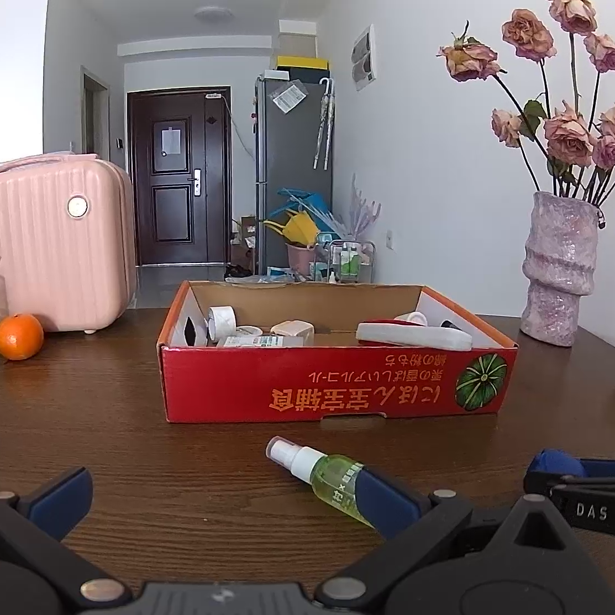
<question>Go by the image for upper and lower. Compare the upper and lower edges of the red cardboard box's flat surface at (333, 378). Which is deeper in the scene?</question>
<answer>lower</answer>
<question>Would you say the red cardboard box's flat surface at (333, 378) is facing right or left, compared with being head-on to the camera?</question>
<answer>right</answer>
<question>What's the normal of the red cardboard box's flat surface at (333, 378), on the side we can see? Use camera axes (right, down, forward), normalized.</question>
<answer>[0.18, 0.34, -0.92]</answer>
